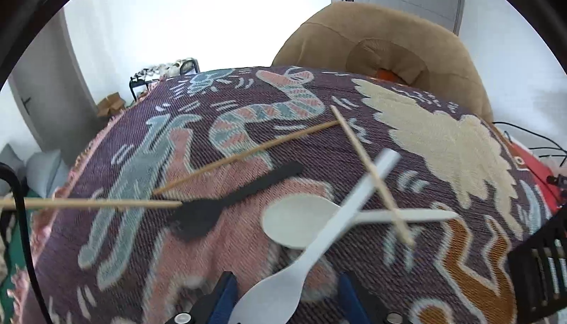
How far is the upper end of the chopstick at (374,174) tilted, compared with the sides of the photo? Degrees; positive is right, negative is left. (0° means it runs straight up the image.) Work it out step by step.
Ends: upper (330,105); lower (410,247)
Result: -29
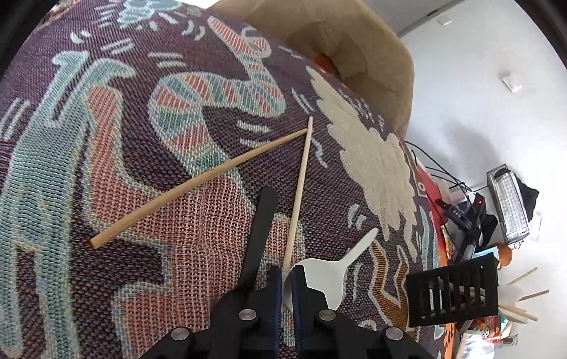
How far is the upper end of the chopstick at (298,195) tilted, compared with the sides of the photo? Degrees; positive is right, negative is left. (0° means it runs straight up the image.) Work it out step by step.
Ends: upper (311,116); lower (284,273)
Result: 10
